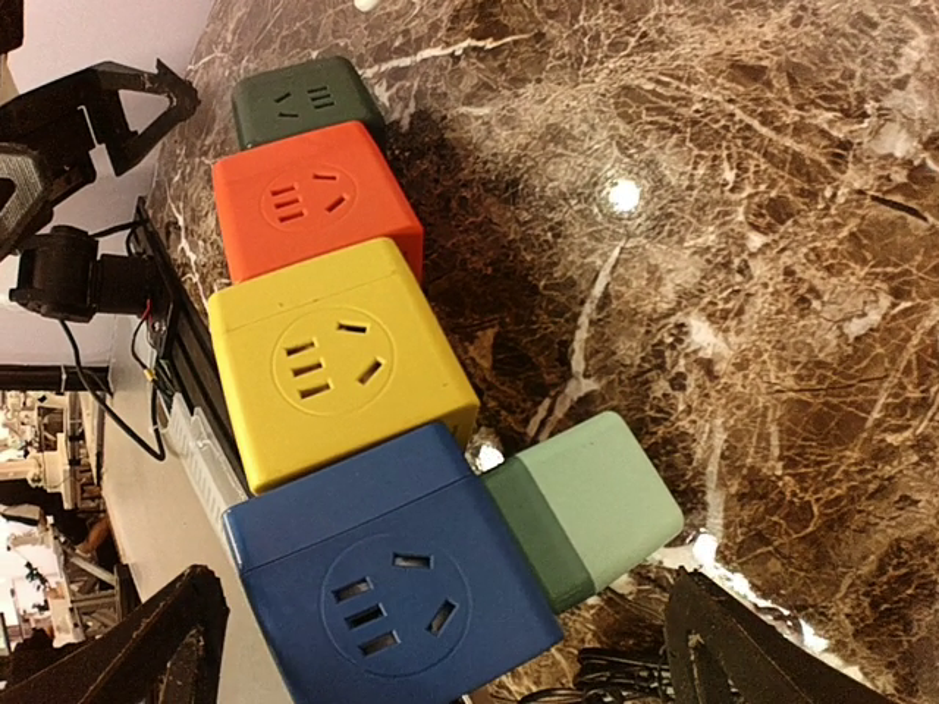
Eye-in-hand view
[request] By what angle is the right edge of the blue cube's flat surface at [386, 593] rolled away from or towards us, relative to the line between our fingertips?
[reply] 5° away.
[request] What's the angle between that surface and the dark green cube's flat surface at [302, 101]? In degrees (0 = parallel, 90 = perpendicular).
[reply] 2°.
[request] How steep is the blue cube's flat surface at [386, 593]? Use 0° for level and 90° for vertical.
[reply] 51°.
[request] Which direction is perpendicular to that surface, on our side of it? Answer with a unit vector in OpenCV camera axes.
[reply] (0.10, -0.46, -0.88)
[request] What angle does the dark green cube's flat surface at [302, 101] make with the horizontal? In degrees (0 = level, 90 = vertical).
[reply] 51°.
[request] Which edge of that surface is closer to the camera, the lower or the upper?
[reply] Lower.
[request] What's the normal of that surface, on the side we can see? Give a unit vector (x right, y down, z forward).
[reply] (0.11, -0.43, -0.90)
